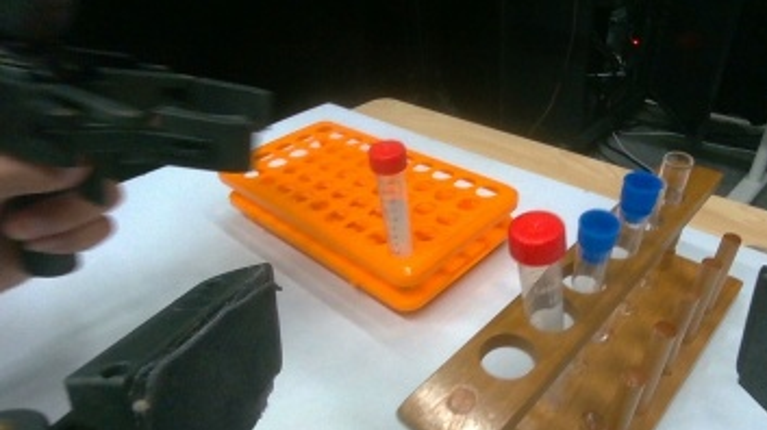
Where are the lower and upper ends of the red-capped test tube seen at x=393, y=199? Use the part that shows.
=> x=402, y=256 and x=384, y=141
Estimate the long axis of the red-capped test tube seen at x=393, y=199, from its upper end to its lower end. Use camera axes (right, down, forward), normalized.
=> x=0.14, y=0.80, z=0.59
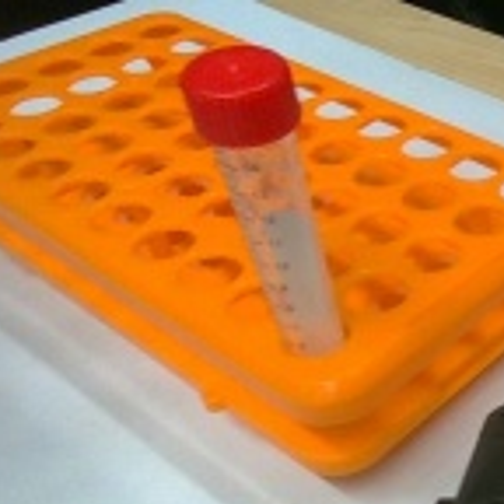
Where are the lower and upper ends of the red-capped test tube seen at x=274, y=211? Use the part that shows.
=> x=317, y=355 and x=226, y=48
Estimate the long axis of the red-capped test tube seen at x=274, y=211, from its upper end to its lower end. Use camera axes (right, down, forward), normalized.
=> x=0.22, y=0.76, z=0.61
